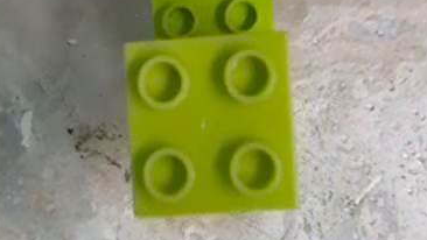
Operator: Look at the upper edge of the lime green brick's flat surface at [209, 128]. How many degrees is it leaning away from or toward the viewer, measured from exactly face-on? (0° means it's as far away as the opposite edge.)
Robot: 5° toward the viewer.
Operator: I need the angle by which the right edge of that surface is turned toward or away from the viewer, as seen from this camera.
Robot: 3° toward the viewer.
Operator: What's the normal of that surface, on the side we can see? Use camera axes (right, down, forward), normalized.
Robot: [-0.05, 0.09, -0.99]
